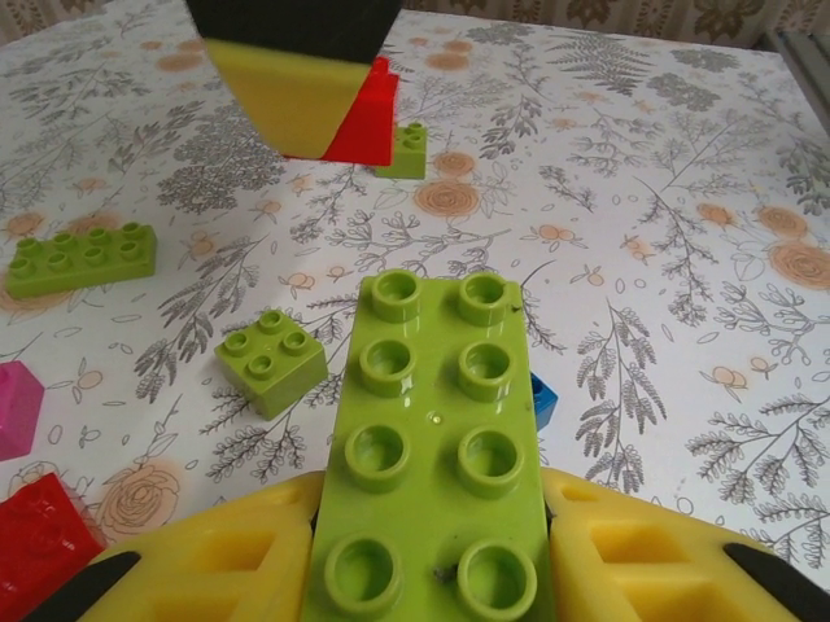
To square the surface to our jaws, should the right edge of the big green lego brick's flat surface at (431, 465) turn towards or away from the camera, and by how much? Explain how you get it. Normal (right, down, forward): x=-0.02, y=-0.68, z=-0.73
Line between the fingertips: x=1.00, y=-0.02, z=-0.02
Result: 0 degrees
